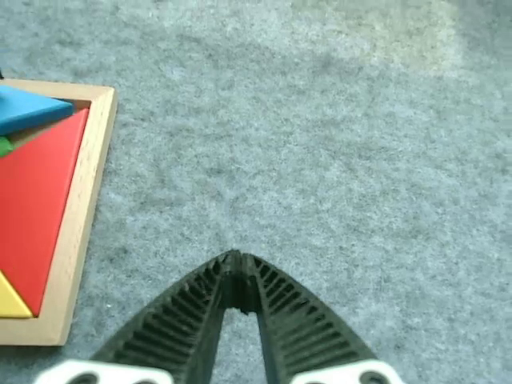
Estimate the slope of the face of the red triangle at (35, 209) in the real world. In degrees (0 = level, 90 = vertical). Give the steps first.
Normal (right, down, forward): x=0.12, y=-0.38, z=-0.92
Up: x=0.10, y=-0.38, z=-0.92
Result: 2°

